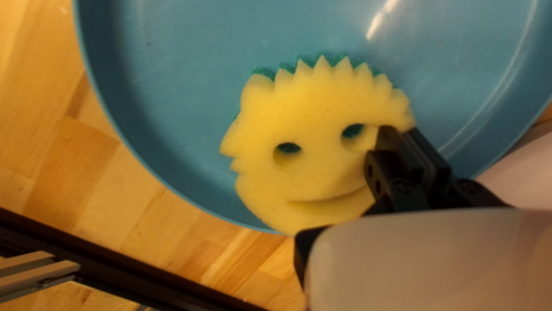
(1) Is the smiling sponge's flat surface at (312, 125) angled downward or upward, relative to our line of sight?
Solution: Down
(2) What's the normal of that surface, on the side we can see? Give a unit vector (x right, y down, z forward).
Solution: x=0.02, y=0.48, z=-0.88
